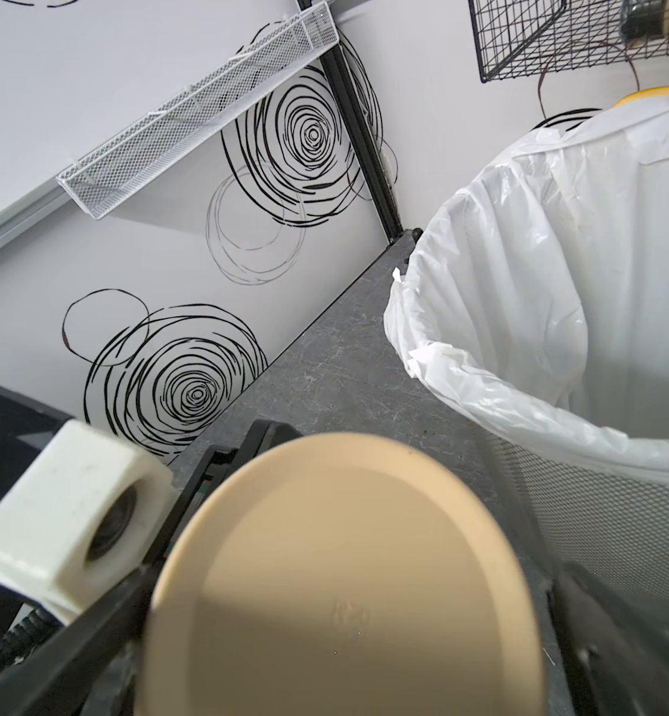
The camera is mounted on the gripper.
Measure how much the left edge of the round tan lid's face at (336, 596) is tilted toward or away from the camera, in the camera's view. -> 4° toward.
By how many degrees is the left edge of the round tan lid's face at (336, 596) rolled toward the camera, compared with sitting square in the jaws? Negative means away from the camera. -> 6
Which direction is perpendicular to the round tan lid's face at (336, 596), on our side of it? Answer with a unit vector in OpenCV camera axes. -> [0.06, -0.51, -0.86]
